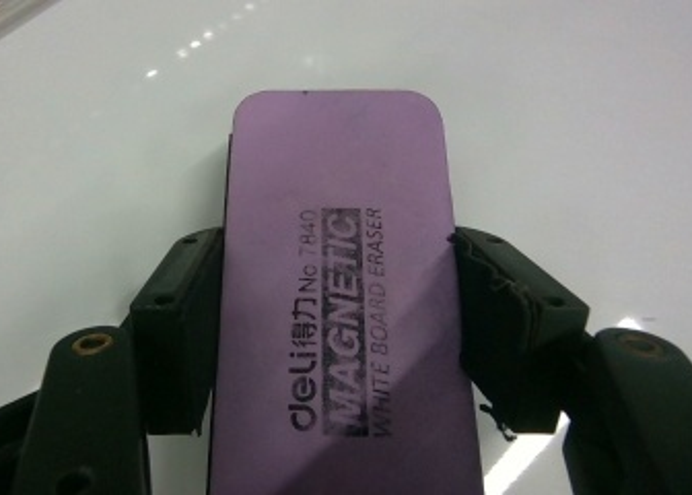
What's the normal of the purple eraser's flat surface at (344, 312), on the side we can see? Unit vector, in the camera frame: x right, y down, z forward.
(0.10, -0.33, -0.94)
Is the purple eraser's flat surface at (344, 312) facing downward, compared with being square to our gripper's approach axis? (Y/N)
N
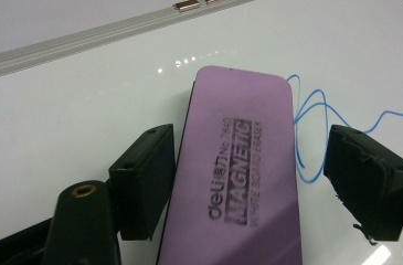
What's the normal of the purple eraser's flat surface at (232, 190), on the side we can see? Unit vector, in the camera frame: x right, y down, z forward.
(-0.06, -0.49, -0.87)
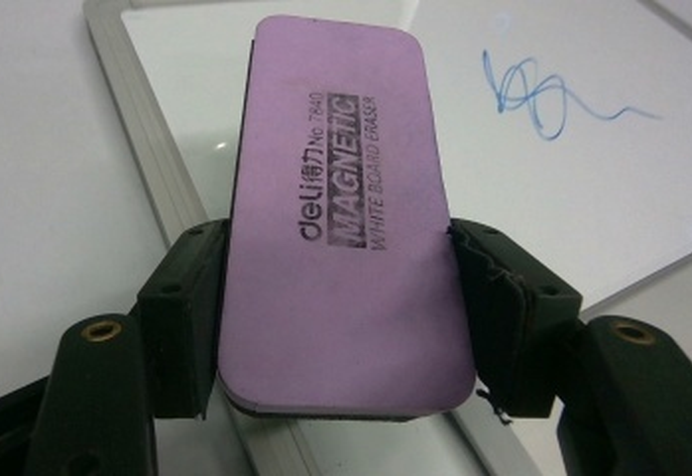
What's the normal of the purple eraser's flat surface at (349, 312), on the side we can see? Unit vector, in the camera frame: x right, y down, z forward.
(0.20, -0.24, -0.95)
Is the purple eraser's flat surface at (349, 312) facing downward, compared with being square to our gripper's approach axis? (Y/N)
N
